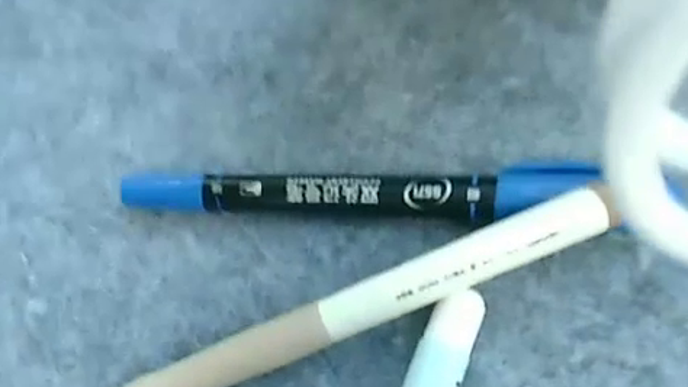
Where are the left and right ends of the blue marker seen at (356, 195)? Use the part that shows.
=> (121, 194) and (600, 195)
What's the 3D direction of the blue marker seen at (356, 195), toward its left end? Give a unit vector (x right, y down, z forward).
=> (-0.96, 0.00, 0.28)
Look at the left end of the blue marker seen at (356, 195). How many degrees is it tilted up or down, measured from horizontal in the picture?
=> 0°.
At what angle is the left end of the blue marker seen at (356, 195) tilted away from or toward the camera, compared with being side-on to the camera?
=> Away by 17°.
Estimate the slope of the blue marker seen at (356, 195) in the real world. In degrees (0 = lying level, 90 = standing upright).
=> 2°.
